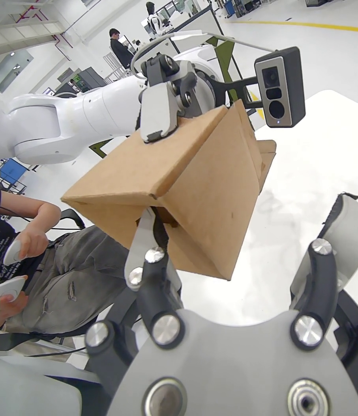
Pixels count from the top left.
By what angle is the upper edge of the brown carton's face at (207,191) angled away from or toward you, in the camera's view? Toward me by 2°.
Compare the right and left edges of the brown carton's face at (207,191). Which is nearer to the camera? The left edge.
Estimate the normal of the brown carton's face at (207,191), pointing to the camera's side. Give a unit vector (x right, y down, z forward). x=0.69, y=0.07, z=-0.72
